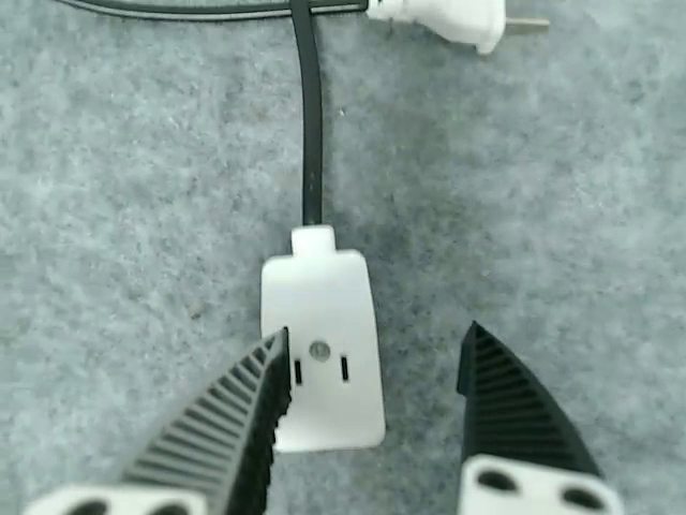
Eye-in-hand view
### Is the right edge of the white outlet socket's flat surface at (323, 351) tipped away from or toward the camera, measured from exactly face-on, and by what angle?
0 degrees

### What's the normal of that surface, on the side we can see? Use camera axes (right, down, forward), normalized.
x=0.03, y=-0.13, z=-0.99

